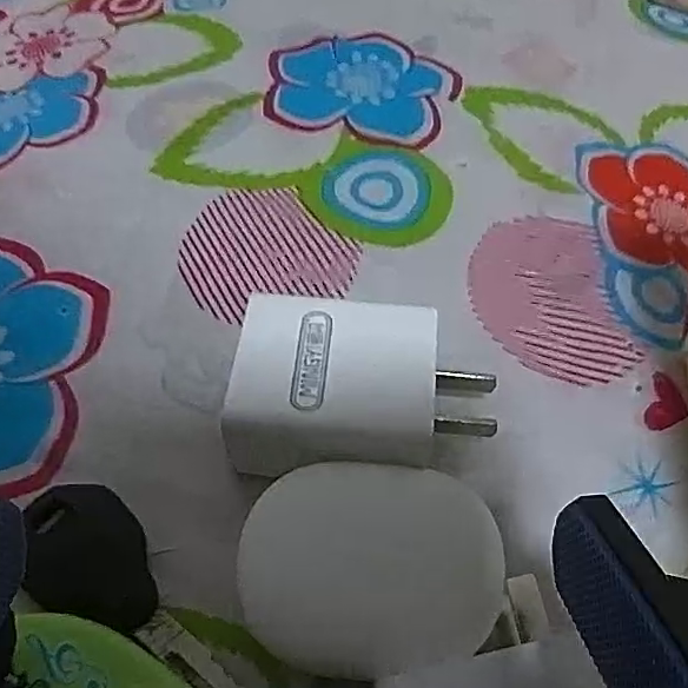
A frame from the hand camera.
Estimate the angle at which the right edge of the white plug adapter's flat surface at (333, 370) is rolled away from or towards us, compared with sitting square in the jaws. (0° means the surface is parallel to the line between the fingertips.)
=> Towards by 3°.
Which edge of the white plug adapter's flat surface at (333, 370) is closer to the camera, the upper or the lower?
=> Lower.
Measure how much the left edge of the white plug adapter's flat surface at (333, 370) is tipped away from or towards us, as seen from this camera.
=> Towards by 1°.
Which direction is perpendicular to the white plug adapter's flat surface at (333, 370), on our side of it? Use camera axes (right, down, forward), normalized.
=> [0.02, -0.58, -0.82]
